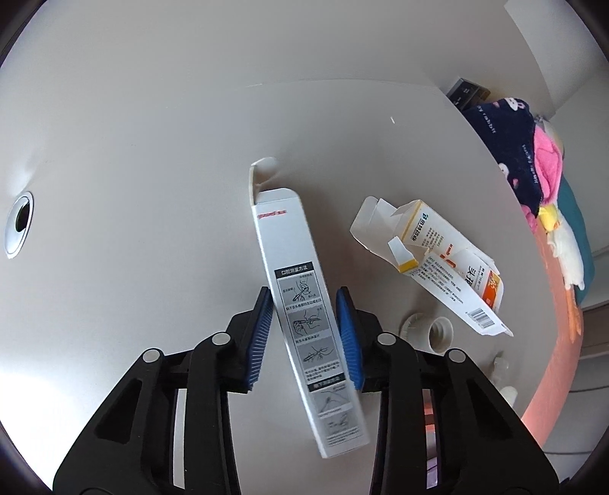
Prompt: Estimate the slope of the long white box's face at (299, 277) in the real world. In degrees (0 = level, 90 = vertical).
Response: 9°

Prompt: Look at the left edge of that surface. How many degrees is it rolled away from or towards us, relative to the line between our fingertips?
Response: towards by 4°

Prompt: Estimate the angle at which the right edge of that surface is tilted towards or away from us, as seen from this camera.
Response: away by 3°

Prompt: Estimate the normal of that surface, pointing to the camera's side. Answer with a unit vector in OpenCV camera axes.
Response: x=0.08, y=-0.25, z=-0.96

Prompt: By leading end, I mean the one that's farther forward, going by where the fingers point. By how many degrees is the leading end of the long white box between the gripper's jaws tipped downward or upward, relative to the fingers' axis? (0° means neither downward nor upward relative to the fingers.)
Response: up by 59°

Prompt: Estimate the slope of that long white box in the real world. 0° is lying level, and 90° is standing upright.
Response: 1°

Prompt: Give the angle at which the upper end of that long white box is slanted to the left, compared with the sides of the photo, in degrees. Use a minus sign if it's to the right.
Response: 16

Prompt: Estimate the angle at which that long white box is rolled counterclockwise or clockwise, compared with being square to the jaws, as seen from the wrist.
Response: CCW by 18°

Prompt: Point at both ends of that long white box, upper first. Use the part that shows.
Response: (265, 158) and (347, 453)

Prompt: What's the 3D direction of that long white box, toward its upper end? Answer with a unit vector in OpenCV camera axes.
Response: x=-0.26, y=-0.93, z=0.24

